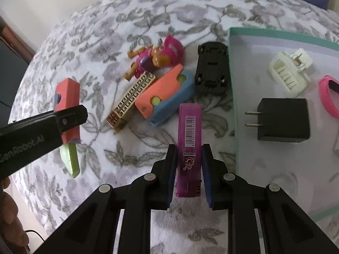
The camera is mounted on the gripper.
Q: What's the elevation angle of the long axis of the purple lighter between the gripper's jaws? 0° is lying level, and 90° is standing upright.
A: 3 degrees
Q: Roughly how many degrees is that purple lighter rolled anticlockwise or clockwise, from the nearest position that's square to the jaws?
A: clockwise by 2 degrees
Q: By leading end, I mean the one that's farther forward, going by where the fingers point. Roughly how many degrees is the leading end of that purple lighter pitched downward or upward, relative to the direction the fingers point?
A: upward by 57 degrees
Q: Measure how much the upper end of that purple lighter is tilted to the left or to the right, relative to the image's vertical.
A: to the right by 1 degree
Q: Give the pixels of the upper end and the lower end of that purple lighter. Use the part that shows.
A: (190, 103) and (188, 198)
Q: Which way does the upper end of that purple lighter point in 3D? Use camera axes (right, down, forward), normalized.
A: [0.06, -0.98, 0.18]
